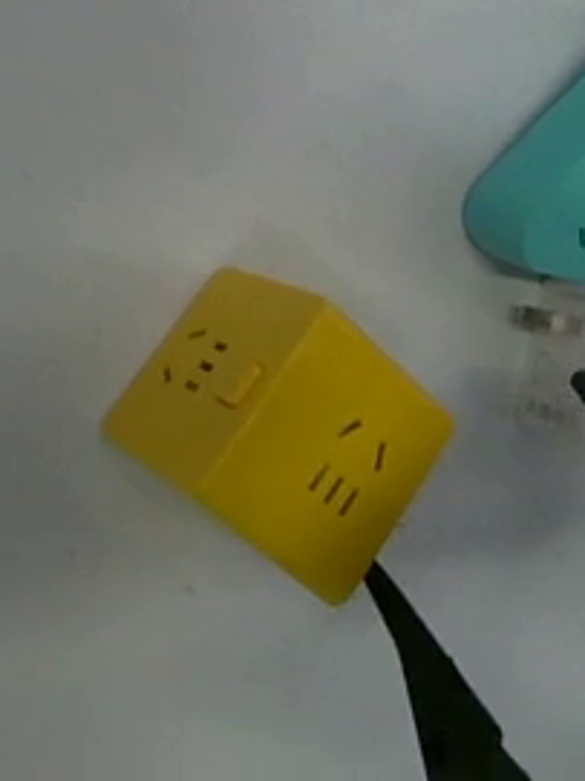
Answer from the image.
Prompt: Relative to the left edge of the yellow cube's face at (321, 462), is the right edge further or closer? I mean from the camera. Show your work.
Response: Normal (right, down, forward): [0.53, 0.25, -0.81]
Result: Further.

